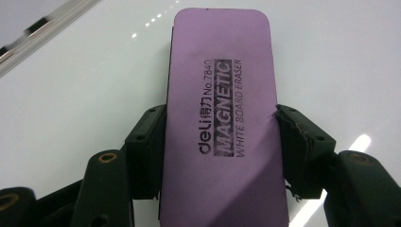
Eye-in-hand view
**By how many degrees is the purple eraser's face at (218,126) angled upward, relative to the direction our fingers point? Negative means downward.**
34

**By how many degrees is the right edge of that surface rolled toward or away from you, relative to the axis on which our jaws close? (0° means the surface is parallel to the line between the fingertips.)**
Away from me by 1 degree

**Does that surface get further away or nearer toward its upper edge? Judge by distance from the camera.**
Further away

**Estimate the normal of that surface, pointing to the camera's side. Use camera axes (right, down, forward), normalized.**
(0.02, -0.26, -0.96)

